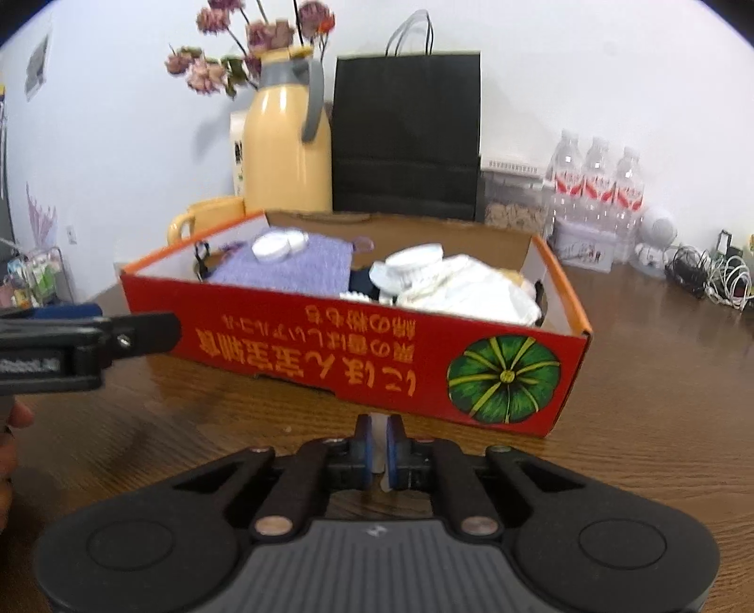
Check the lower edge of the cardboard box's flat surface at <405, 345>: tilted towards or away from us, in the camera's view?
Away

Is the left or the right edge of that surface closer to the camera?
Right

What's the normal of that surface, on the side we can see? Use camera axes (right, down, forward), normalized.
[-0.28, 0.45, -0.85]

